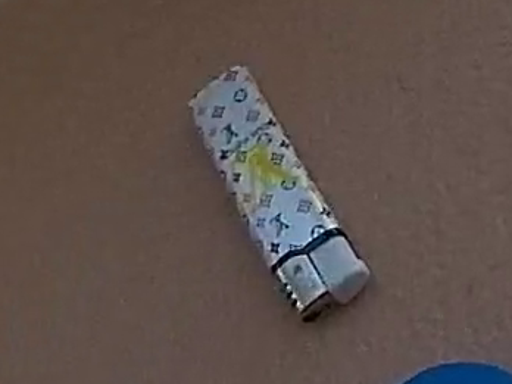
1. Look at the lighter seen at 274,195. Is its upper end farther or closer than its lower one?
Farther.
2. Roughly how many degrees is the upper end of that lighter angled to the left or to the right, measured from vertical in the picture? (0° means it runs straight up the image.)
To the left by 28°.
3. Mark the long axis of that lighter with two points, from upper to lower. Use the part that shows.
215,78 and 339,308
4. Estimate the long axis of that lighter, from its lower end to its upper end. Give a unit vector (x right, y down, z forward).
[-0.40, -0.71, 0.59]
